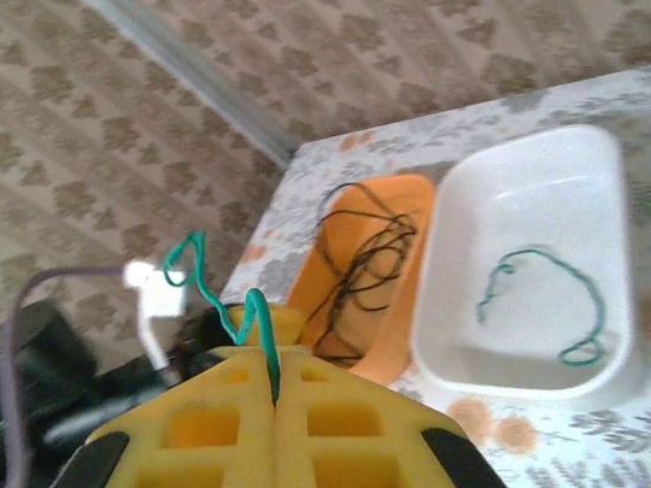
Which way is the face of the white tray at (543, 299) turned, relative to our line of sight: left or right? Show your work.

Normal (right, down, forward): (-0.65, -0.50, -0.57)
Result: left

